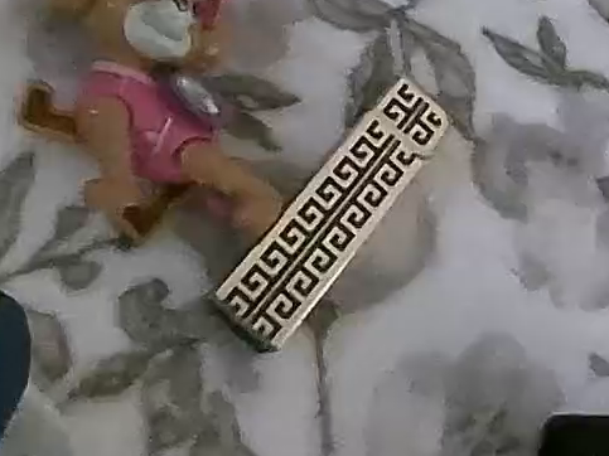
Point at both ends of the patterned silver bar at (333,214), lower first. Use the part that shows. (238,332) and (427,95)
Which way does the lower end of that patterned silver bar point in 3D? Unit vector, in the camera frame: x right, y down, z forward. (-0.59, 0.73, -0.33)
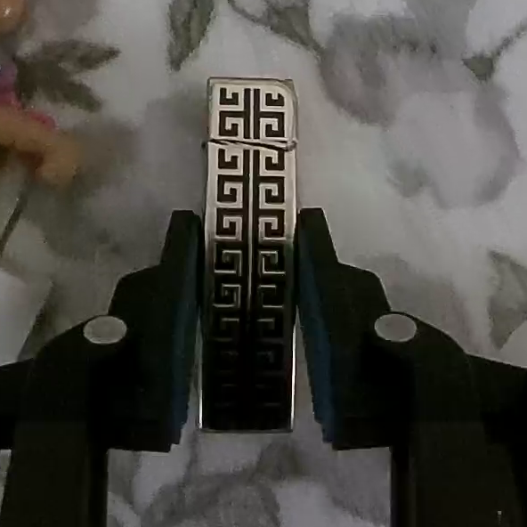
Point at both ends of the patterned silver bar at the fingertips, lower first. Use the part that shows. (247,431) and (252,79)
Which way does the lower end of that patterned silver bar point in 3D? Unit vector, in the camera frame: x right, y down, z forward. (-0.01, 1.00, 0.02)
